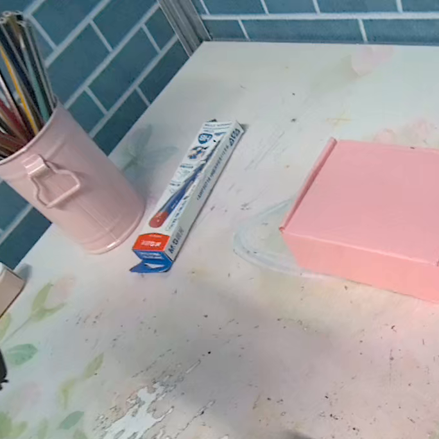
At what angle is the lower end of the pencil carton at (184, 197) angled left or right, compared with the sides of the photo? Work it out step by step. Ends: lower (142, 277); upper (229, 114)
Result: left by 28°
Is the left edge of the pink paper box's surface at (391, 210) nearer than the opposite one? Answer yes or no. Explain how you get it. Normal (right, down, forward): x=-0.51, y=-0.66, z=-0.55
Result: no
